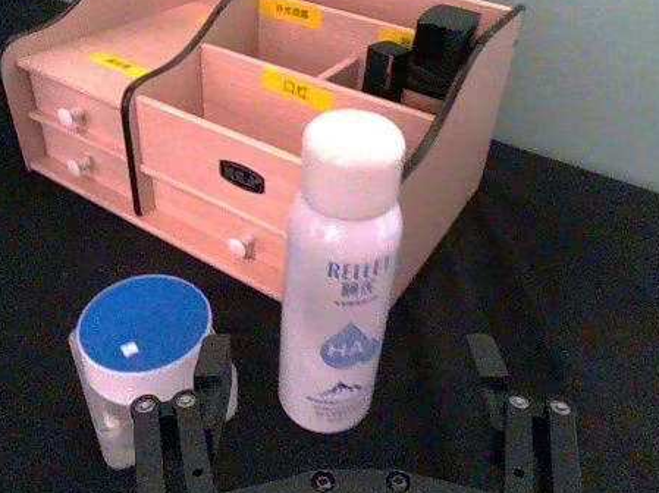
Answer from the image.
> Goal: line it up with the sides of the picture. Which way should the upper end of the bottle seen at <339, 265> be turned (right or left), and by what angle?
Turn it left by 7 degrees
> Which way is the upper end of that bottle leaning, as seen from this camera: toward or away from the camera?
Toward the camera
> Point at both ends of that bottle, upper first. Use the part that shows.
<359, 110> and <317, 432>
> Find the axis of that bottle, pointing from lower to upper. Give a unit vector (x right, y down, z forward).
x=0.09, y=-0.79, z=-0.61
